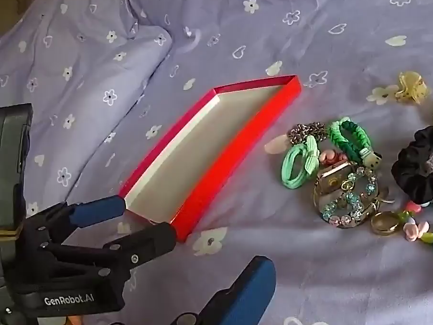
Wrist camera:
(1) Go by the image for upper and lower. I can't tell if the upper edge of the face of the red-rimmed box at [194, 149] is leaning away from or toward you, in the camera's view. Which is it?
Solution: away
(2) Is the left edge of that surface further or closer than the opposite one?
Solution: further
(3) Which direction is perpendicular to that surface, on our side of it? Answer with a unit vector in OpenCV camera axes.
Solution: [-0.54, -0.69, -0.48]
